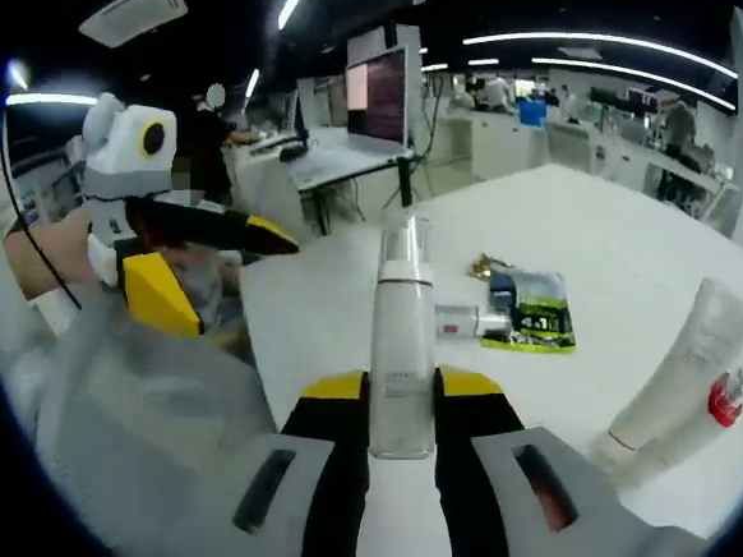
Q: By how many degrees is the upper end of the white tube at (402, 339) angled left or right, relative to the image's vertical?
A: 2 deg right.
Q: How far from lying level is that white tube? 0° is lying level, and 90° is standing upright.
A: 25 deg.
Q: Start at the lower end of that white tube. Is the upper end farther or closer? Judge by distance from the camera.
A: Farther.
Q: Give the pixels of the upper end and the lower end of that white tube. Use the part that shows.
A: (406, 217) and (399, 458)
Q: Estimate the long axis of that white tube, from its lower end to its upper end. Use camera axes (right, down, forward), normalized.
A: [0.09, -0.89, 0.45]
